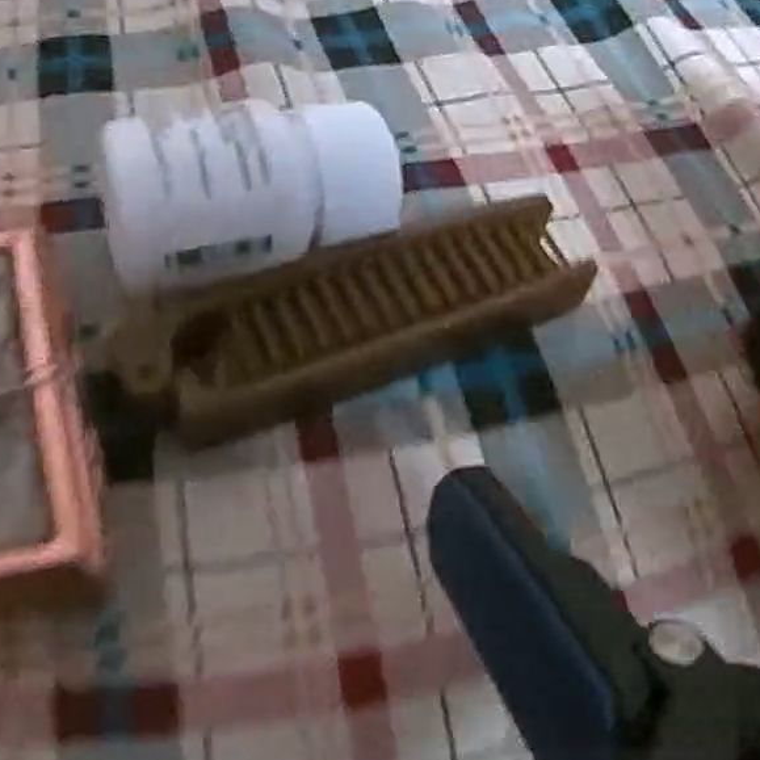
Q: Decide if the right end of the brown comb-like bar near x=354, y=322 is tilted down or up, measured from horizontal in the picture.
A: up
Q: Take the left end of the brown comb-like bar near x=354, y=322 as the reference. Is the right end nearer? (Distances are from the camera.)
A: no
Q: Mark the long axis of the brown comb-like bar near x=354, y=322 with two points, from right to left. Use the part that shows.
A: x=587, y=238 and x=116, y=397
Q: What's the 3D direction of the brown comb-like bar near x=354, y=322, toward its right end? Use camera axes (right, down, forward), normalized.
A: [0.88, -0.31, 0.37]
